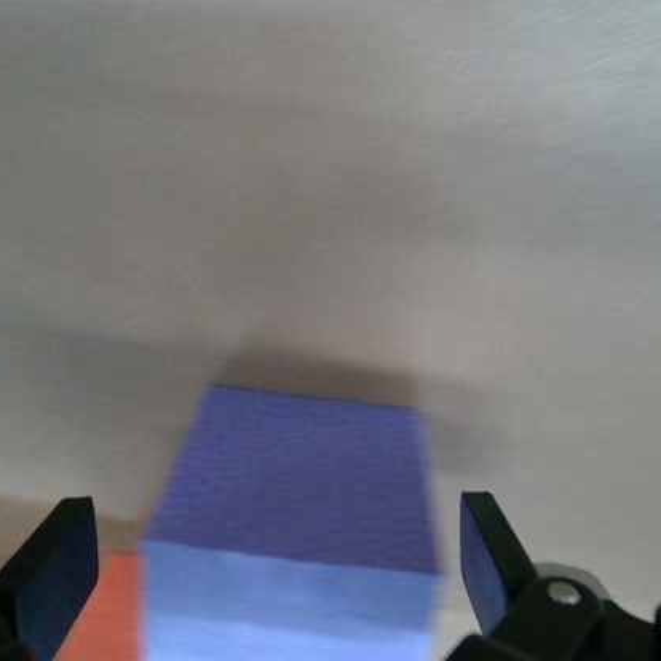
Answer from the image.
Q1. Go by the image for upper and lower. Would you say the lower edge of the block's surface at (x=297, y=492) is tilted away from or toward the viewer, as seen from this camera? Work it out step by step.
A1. Normal (right, down, forward): x=0.09, y=-0.92, z=-0.38
Result: toward the viewer

